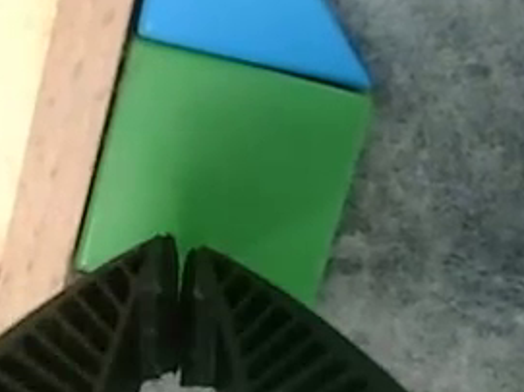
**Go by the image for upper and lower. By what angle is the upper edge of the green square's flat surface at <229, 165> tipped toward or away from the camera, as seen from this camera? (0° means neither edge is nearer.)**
13° toward the camera.

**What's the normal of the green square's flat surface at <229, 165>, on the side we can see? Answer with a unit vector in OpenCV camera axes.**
(0.02, 0.27, -0.96)

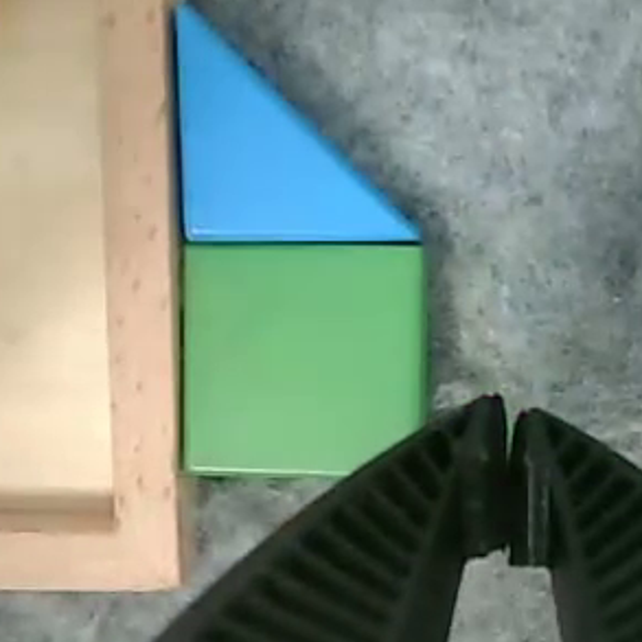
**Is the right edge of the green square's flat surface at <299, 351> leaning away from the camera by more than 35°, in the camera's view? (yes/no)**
No.

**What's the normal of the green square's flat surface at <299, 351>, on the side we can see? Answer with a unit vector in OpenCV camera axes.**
(-0.26, 0.11, -0.96)

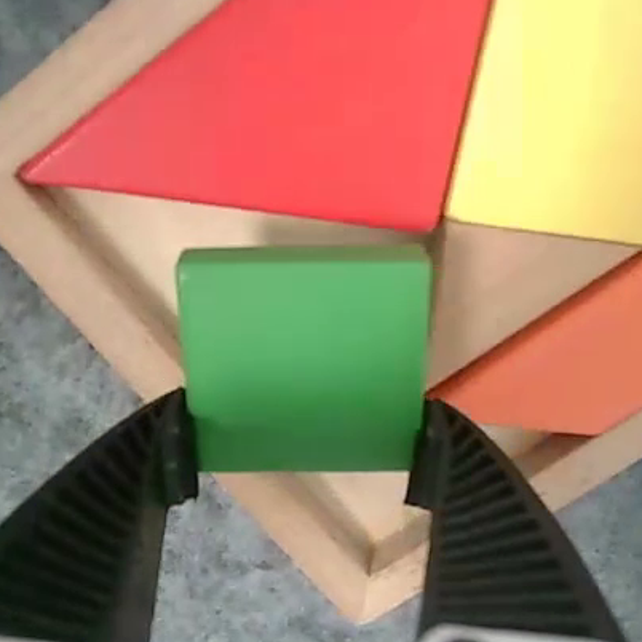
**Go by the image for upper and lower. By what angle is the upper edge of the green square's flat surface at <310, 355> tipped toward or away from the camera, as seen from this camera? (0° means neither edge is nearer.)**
26° toward the camera.

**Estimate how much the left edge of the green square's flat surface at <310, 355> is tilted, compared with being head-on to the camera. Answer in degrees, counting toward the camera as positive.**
1

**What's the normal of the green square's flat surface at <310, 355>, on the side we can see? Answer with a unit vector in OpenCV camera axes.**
(0.03, 0.39, -0.92)

